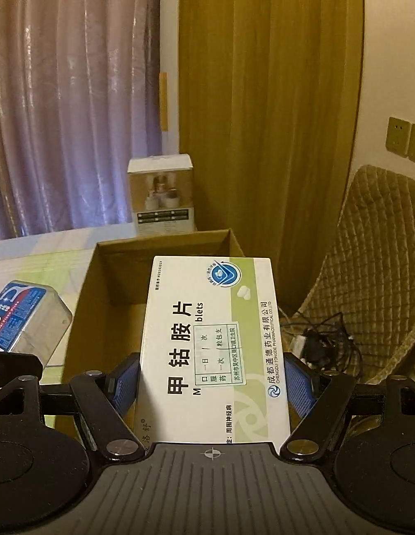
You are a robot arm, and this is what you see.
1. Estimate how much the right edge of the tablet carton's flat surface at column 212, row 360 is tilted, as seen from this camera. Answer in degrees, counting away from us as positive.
2
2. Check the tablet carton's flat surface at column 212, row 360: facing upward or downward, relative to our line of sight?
up
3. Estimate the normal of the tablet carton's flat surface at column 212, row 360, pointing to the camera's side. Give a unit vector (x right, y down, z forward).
x=0.01, y=-0.64, z=-0.76
